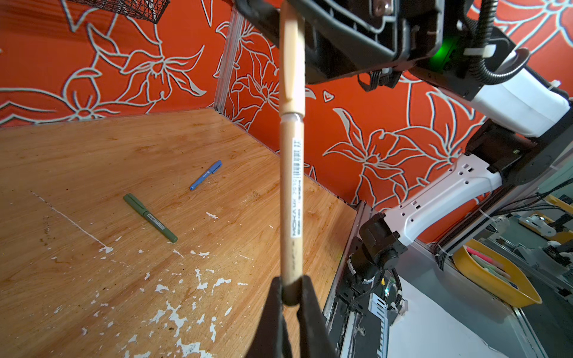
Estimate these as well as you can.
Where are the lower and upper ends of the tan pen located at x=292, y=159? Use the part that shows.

x=292, y=305 and x=292, y=0

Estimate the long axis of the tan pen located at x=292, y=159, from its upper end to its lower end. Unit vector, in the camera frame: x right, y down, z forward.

(0.00, 1.00, 0.00)

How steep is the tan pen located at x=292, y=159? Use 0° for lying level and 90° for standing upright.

49°

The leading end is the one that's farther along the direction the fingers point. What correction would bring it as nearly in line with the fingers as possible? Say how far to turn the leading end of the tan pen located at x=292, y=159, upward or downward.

Turn it downward by 61°

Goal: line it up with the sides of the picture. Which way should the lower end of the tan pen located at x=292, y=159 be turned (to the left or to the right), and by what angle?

0°

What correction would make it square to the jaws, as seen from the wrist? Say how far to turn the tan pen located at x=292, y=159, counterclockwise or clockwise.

0°

